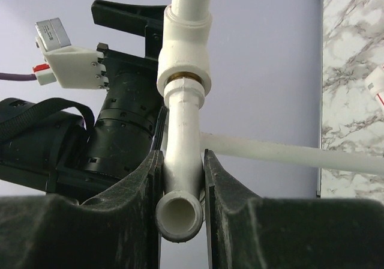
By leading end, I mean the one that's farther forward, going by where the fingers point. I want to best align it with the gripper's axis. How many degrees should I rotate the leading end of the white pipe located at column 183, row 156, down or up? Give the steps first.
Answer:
Ends: upper column 186, row 78; lower column 180, row 241
Axis, lower to upper (right, down, forward): (0.01, -0.85, 0.53)
Fingers: (0.00, -0.78, 0.62)
Result: turn it down by 6°
